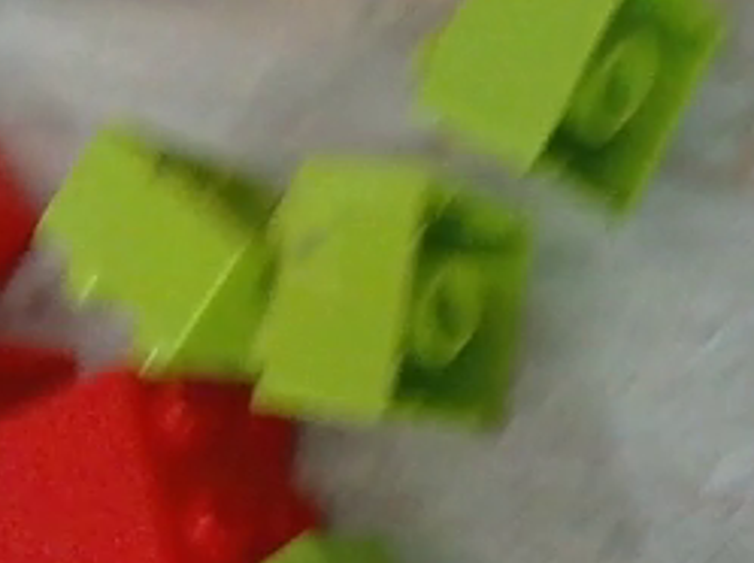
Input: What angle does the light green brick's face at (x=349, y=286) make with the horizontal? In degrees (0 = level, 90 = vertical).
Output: 1°
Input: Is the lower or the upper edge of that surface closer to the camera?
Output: Lower
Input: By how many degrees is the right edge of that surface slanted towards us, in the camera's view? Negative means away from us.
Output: 33
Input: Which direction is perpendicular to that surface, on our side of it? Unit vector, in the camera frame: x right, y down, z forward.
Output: (-0.52, -0.16, -0.84)
